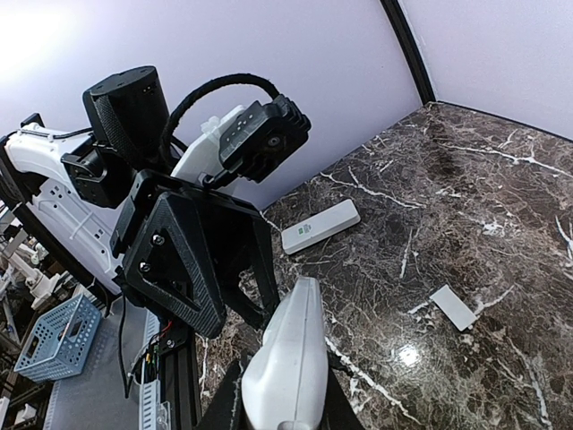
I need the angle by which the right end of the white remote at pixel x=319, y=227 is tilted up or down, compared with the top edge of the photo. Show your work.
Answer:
Ends: right x=356, y=209; left x=282, y=244
Result: 26 degrees up
